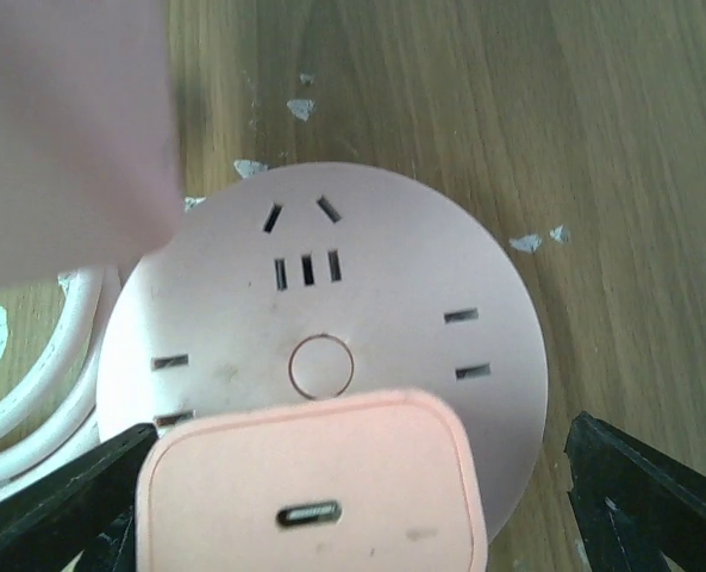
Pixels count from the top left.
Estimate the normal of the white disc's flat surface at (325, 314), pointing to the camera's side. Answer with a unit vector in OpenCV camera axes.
(-0.04, -0.25, -0.97)
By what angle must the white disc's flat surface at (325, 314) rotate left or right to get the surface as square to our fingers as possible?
0 deg.
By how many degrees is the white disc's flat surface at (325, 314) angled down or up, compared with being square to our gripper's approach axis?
41 deg up.
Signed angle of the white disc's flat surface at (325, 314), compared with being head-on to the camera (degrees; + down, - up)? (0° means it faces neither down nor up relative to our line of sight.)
-11
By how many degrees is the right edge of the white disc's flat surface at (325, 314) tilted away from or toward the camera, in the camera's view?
6 deg toward.
